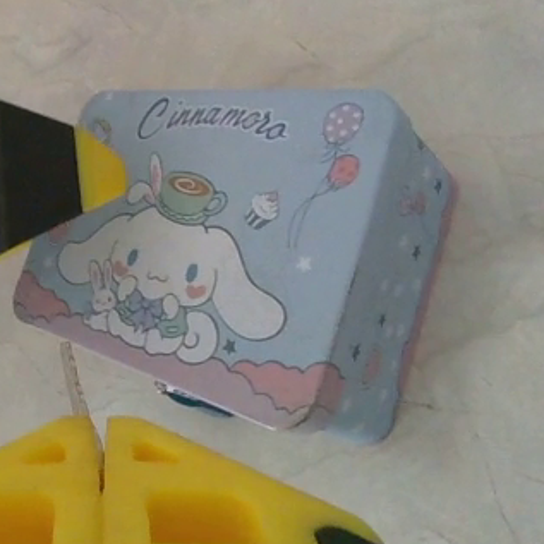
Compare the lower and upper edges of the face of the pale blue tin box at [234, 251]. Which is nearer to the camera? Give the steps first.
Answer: Normal (right, down, forward): [-0.48, -0.26, -0.84]
Result: lower
